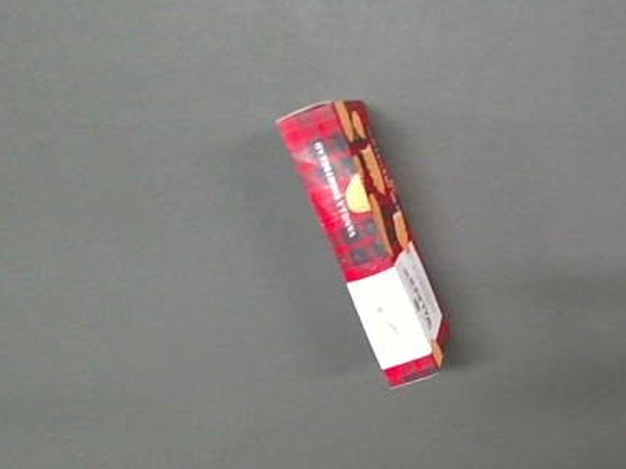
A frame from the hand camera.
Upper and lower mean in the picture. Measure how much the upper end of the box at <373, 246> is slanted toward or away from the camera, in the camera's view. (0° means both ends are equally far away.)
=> Toward the camera by 6 degrees.
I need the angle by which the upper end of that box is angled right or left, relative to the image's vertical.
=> Left by 21 degrees.
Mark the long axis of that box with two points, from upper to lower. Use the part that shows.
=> <317, 103> and <424, 378>
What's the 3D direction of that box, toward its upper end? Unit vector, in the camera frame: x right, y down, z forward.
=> [-0.36, -0.93, -0.05]
